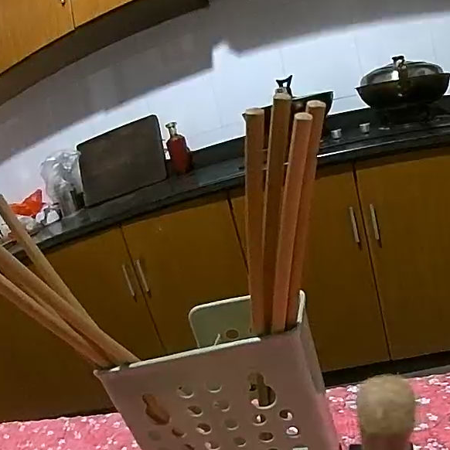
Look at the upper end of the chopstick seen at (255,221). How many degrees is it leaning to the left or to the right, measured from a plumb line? right by 13 degrees
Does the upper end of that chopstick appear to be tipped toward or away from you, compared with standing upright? toward
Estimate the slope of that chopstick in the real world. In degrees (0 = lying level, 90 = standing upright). 62 degrees
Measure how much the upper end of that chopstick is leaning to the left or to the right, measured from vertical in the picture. 0 degrees
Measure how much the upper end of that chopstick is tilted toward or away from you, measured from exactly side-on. toward by 37 degrees
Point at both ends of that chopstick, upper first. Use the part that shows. (258,108) and (257,335)
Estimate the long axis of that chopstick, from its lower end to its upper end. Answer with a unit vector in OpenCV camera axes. x=-0.05, y=-0.82, z=-0.57
